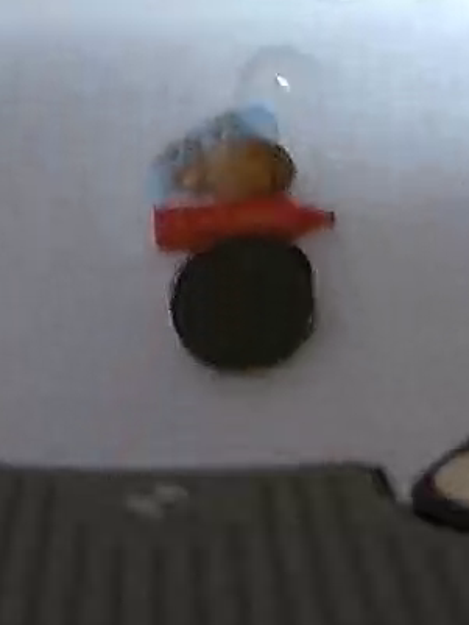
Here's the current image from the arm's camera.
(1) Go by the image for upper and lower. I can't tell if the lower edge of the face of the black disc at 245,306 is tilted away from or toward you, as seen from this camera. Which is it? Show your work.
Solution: Normal (right, down, forward): (-0.24, -0.44, -0.87)
Result: Toward
